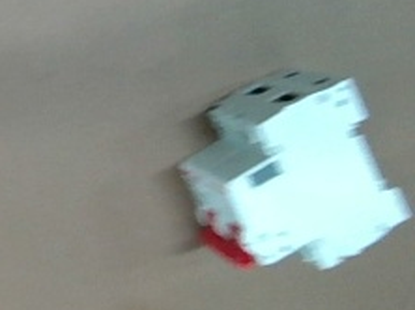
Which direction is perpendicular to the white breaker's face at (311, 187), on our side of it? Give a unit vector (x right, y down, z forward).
x=0.52, y=0.24, z=-0.82
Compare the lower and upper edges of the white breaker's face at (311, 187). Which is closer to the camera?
upper
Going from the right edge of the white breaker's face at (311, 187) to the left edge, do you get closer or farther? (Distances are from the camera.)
closer
